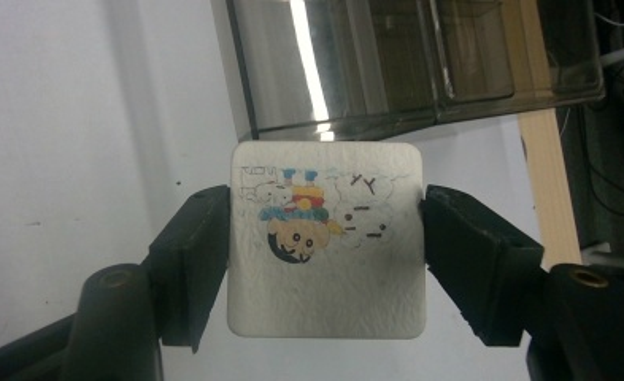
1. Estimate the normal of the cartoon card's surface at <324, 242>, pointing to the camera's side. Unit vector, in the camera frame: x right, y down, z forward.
(0.04, -0.09, -0.99)
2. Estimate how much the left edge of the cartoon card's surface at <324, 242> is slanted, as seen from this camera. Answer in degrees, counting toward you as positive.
4
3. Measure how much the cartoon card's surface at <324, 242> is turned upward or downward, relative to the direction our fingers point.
23° up
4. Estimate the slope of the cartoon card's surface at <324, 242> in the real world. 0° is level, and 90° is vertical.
23°
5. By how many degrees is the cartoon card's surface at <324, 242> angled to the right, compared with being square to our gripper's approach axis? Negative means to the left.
-1
